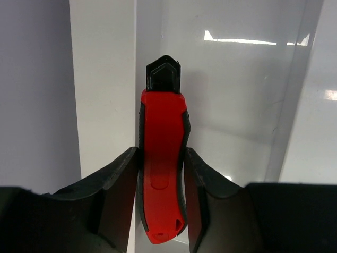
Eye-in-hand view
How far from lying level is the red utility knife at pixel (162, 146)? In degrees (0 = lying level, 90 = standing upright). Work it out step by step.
Ends: upper (164, 55); lower (160, 243)
Axis, lower to upper (right, down, forward): x=0.02, y=-0.97, z=-0.25
Up: x=-0.37, y=0.26, z=-0.89
Result: 2°.
